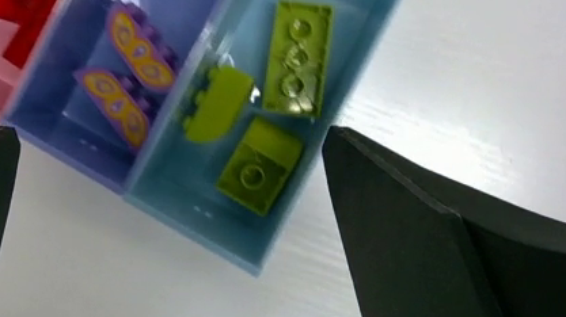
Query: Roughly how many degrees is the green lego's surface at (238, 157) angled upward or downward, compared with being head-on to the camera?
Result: 6° downward
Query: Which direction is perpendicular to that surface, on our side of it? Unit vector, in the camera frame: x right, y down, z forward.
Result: [0.02, 0.10, -0.99]
